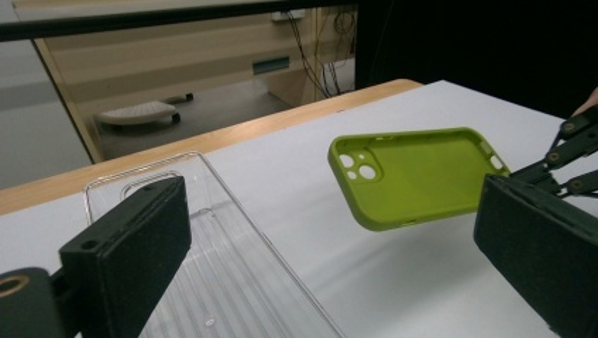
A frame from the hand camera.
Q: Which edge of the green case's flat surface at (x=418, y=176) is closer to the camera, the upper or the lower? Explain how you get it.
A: Normal (right, down, forward): [0.23, -0.58, -0.78]
Result: the lower edge
